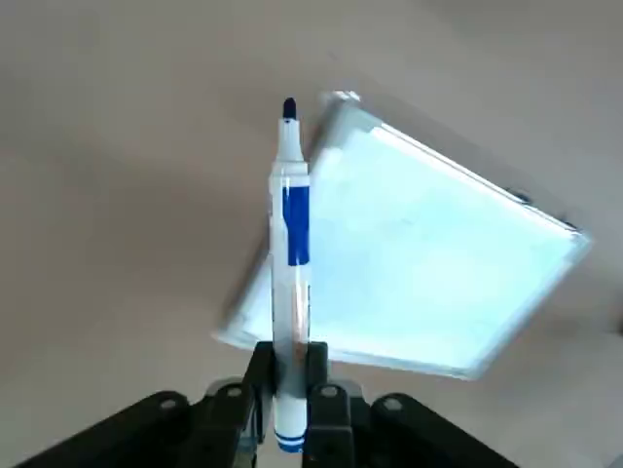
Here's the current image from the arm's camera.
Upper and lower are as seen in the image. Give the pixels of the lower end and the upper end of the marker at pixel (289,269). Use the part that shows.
(291,452) and (288,97)
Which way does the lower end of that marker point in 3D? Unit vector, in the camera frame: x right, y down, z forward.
(0.00, 0.99, 0.17)
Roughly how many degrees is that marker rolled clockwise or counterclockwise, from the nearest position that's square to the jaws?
1 degree clockwise.
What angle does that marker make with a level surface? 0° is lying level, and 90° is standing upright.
20 degrees.
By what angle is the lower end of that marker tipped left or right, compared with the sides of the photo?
0 degrees.
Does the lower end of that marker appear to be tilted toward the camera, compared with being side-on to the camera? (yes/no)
No.
